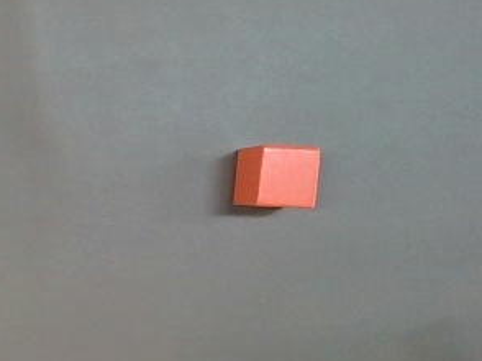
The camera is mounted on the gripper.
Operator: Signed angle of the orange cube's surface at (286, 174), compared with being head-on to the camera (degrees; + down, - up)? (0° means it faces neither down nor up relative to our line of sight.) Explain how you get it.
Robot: Normal (right, down, forward): [0.37, 0.00, -0.93]
Result: 0
